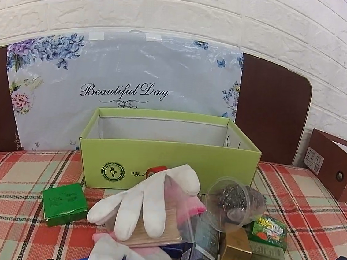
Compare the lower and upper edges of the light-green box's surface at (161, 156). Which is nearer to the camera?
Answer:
Upper
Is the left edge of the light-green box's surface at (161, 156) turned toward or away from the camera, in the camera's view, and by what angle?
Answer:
5 deg toward
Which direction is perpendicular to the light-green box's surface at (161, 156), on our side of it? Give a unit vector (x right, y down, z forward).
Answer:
x=0.12, y=0.39, z=-0.91
